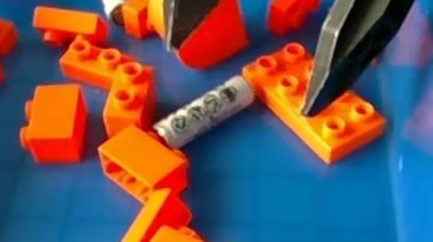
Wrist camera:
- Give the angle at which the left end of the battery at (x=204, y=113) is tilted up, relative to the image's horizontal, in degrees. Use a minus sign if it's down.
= -31
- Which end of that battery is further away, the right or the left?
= The right end
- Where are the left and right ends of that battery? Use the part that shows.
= (x=159, y=140) and (x=249, y=86)
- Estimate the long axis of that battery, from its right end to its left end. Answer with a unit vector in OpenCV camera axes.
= [-0.78, 0.46, -0.42]
